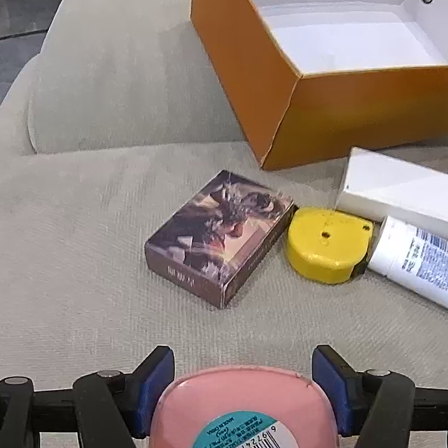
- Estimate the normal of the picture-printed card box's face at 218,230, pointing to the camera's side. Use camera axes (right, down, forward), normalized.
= [0.04, -0.70, -0.71]
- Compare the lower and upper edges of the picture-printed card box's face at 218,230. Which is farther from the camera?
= the upper edge
